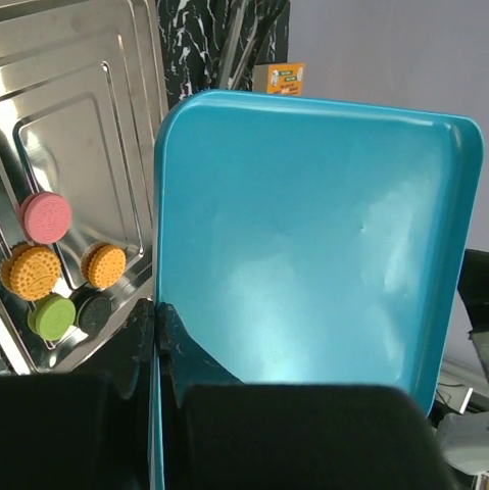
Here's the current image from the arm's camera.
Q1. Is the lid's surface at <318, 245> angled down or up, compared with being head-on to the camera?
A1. Down.

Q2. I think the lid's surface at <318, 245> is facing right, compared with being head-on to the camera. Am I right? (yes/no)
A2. Yes.

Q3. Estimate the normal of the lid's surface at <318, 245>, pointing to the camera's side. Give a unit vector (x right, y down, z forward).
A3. x=0.55, y=0.22, z=-0.81

